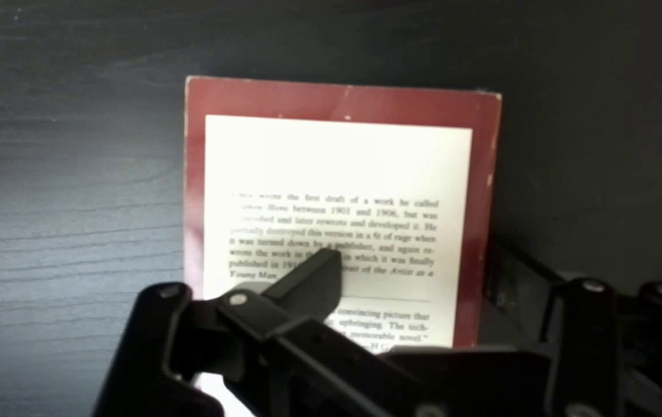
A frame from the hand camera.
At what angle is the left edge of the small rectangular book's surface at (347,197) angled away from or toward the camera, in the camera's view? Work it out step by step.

Normal (right, down, forward): x=0.01, y=0.13, z=-0.99
Result: Toward by 3 deg.

